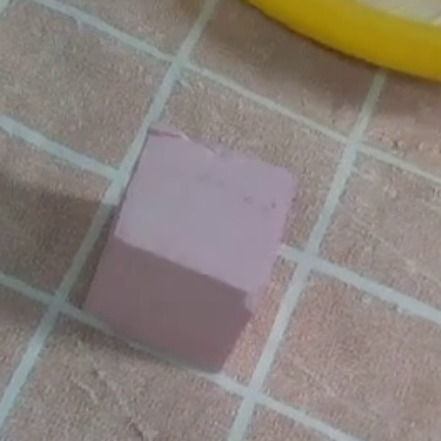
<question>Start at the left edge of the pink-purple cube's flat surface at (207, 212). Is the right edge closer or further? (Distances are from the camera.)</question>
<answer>further</answer>
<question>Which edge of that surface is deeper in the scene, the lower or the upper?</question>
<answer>the upper edge</answer>
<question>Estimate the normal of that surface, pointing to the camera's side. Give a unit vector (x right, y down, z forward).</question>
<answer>(0.29, -0.55, -0.79)</answer>
